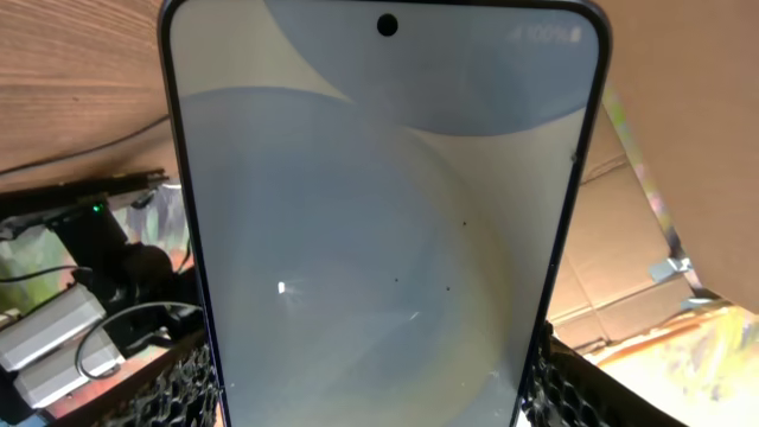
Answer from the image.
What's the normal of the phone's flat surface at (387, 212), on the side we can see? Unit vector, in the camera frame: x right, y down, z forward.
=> (-0.01, 0.38, -0.93)
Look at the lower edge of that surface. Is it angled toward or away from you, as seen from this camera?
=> Away.
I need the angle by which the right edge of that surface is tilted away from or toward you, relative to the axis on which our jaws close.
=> Toward by 1°.
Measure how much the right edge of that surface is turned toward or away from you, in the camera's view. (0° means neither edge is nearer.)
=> 0°.
